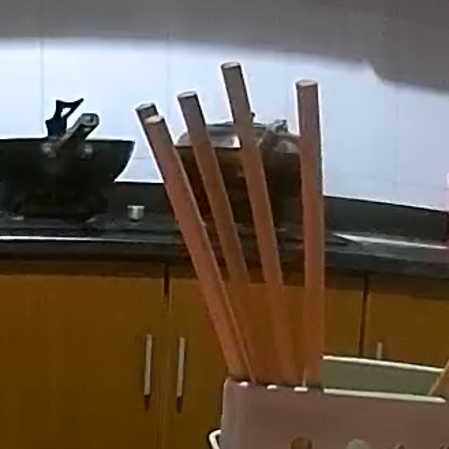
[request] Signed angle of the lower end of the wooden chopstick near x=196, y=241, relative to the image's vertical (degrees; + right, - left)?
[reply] 19
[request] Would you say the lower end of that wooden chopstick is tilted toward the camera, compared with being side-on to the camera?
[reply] no
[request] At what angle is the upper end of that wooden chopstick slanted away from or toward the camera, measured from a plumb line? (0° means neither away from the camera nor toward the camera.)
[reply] toward by 21°
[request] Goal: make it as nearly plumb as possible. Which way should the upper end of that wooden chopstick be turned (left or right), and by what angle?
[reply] turn it right by 21°
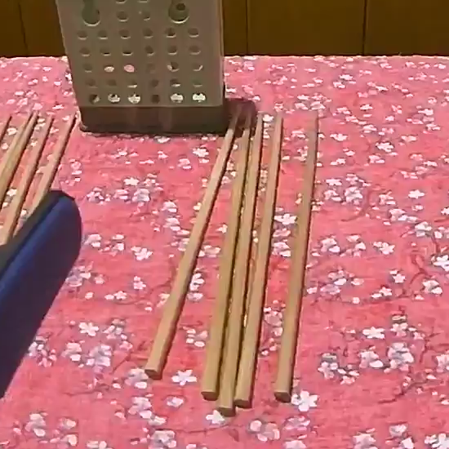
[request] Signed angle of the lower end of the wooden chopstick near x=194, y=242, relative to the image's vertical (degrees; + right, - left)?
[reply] -18
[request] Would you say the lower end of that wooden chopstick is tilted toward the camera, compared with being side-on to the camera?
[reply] yes
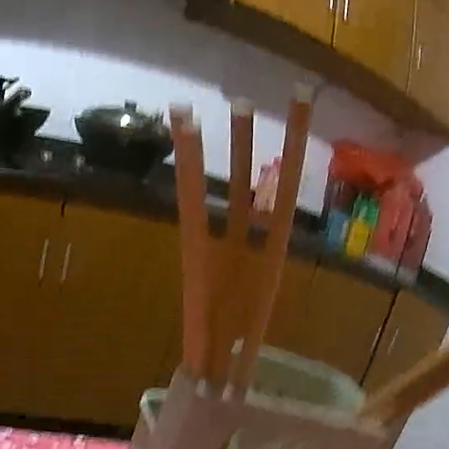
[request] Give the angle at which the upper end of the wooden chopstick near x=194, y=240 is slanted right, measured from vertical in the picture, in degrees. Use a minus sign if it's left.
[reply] -3
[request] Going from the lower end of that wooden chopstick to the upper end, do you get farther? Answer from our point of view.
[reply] no
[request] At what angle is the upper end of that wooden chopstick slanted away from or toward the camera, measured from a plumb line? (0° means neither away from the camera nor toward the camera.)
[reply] toward by 25°
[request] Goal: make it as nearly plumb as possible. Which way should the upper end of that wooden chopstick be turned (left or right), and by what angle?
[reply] turn it right by 16°
